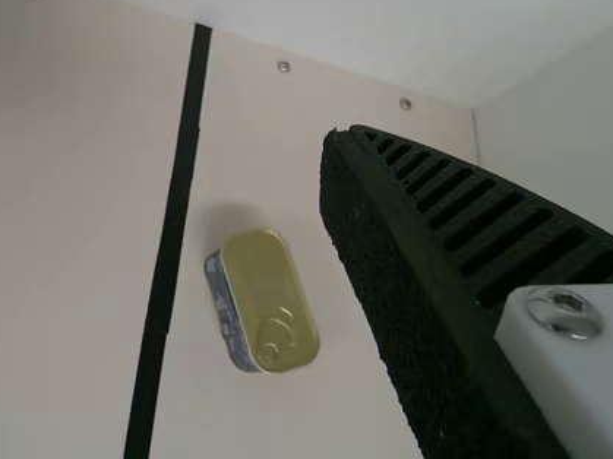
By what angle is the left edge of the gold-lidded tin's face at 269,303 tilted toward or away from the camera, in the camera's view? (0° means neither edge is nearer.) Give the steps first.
Normal (right, down, forward): x=0.43, y=-0.24, z=-0.87
Result: toward the camera by 22 deg
